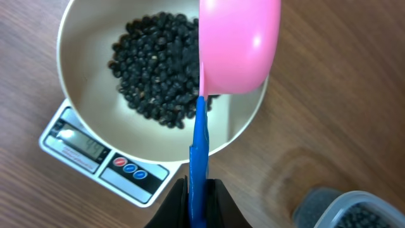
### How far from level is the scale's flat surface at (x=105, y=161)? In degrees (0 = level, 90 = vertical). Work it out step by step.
Normal (right, down, forward): (0.10, 0.17, -0.98)
Up: (0.17, 0.08, -0.98)
Result: 6°.

